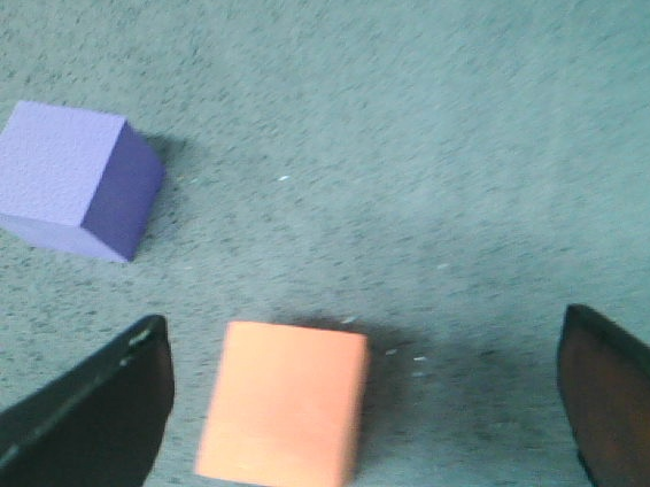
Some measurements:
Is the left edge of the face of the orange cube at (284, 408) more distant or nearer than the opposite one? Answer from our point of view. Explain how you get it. Normal (right, down, forward): [-0.09, -0.33, -0.94]
Result: More distant.
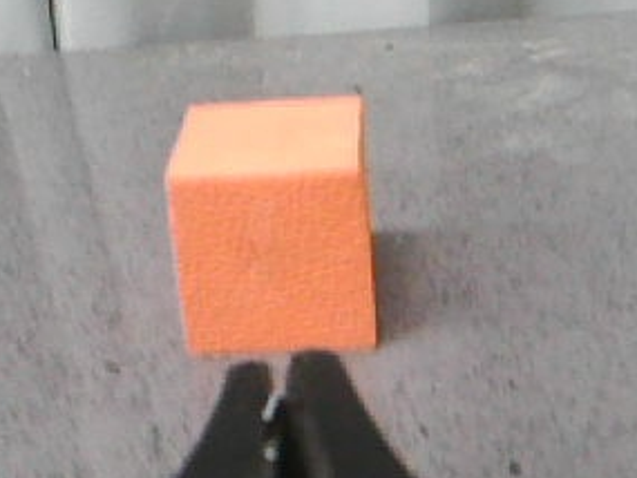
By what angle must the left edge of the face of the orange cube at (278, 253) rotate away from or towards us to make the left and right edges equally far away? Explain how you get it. Normal (right, down, forward): [-0.02, 0.46, -0.89]
Result: Turn it towards us by 3°.
